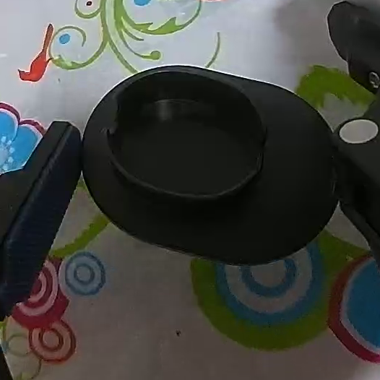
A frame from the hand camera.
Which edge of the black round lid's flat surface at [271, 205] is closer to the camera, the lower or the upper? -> lower
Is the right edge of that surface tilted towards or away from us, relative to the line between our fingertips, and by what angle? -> 0°
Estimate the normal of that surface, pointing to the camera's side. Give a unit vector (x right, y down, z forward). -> [-0.02, -0.26, -0.96]
